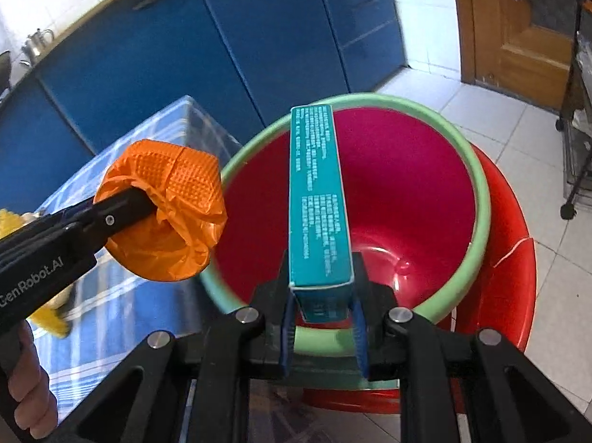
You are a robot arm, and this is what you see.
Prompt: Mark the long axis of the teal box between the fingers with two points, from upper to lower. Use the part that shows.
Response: [312, 105] and [323, 322]

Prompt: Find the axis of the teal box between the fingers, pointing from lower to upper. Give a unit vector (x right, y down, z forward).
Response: [0.00, -0.87, 0.50]

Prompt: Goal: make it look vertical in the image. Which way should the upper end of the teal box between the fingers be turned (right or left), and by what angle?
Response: turn it 3° right

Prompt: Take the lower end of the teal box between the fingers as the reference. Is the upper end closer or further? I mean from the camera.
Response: further

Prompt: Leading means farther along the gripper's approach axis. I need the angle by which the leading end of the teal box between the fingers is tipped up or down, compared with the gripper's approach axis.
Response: 38° up

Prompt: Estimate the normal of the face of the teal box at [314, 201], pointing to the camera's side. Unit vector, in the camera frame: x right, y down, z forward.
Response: [-0.12, -0.51, -0.85]

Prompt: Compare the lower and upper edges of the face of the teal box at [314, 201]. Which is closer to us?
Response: the lower edge

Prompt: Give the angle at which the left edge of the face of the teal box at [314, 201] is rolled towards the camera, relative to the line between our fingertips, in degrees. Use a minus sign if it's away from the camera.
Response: -3

